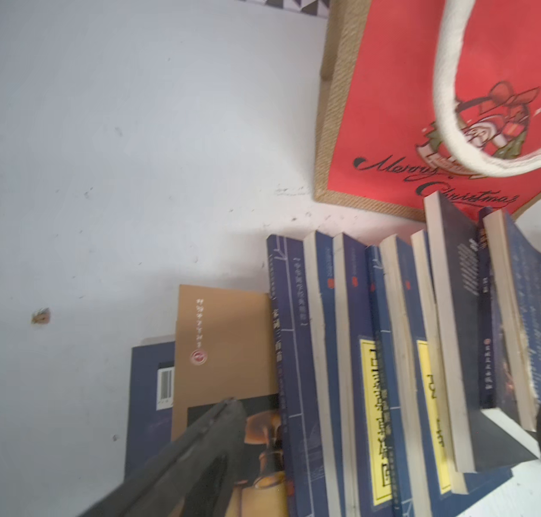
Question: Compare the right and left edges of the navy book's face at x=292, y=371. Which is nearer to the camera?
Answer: Left.

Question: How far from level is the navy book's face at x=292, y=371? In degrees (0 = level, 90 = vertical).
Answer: 19 degrees.

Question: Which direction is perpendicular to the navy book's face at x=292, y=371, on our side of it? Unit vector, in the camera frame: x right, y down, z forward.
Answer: [0.37, -0.37, -0.85]

